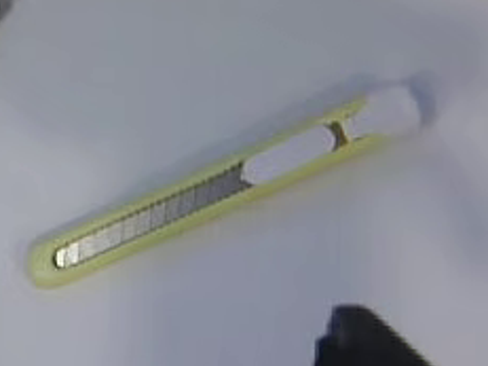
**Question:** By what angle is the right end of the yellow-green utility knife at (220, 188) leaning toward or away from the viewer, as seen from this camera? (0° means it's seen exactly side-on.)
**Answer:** 12 degrees toward the viewer

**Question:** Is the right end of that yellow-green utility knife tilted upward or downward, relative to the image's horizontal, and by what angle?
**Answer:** 24 degrees upward

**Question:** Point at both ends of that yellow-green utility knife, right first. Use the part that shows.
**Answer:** (417, 100) and (30, 273)

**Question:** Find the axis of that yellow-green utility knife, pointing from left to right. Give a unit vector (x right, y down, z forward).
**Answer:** (0.90, -0.40, -0.19)

